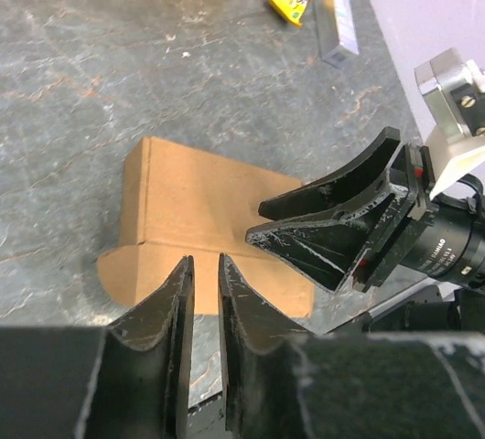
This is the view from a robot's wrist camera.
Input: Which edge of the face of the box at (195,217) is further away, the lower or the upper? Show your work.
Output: Normal (right, down, forward): (0.60, -0.24, -0.76)
Result: upper
